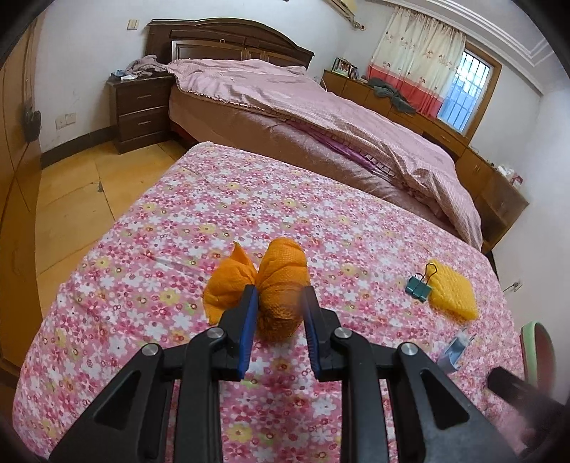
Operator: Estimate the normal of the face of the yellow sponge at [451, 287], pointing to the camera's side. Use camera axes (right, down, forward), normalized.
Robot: (0.17, -0.68, -0.71)
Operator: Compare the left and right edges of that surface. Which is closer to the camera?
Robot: The left edge.
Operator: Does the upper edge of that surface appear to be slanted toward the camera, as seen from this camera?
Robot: Nope.
